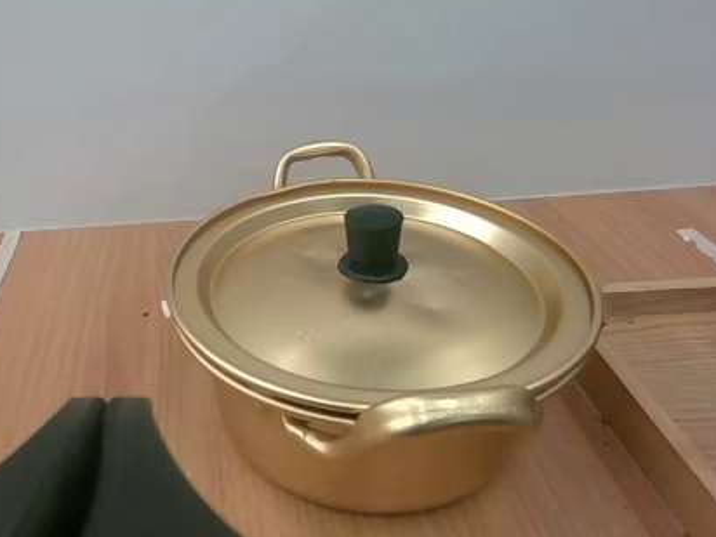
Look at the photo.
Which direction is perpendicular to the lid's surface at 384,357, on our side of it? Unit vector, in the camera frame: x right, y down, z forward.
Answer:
x=0.04, y=-0.86, z=-0.52
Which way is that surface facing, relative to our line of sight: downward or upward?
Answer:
Up
